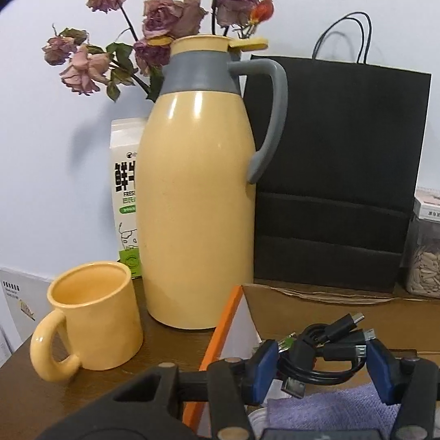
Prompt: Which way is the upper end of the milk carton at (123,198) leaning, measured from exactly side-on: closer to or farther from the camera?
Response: closer to the camera

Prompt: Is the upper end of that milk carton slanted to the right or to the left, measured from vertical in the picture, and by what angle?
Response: 3 degrees to the left

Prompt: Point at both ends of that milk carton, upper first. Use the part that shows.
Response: (124,118) and (132,278)

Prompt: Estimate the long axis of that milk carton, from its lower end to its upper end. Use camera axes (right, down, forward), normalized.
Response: x=-0.01, y=-0.97, z=-0.25

